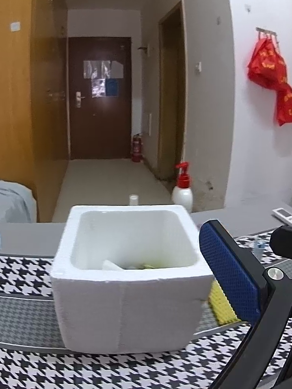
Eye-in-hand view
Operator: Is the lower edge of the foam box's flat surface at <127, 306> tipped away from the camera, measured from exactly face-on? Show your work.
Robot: Normal (right, down, forward): (0.15, 0.39, -0.91)
Result: Yes.
